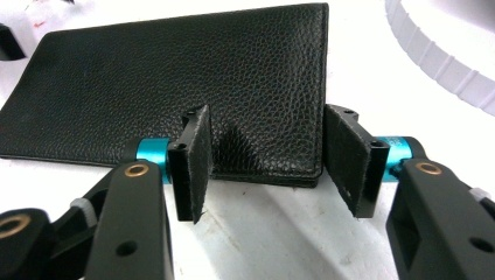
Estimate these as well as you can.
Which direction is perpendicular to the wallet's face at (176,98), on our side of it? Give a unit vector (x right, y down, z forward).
x=-0.24, y=-0.42, z=-0.87

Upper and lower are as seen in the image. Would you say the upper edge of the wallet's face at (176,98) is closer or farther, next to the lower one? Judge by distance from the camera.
farther

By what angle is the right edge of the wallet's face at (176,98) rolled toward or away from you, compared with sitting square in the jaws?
14° toward me

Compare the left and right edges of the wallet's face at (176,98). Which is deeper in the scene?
the left edge

